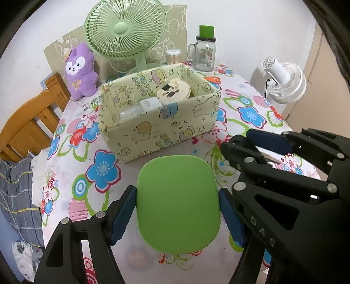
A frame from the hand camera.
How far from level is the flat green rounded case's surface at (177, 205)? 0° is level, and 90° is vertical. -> 4 degrees
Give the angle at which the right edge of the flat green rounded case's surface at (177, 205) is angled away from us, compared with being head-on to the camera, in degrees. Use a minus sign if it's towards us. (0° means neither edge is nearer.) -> -1
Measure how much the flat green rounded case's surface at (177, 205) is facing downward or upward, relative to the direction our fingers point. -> upward by 43 degrees
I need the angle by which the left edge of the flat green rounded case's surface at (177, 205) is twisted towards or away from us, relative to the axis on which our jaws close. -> away from us by 2 degrees
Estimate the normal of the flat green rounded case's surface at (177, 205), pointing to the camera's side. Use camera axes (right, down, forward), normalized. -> (-0.03, -0.54, -0.84)
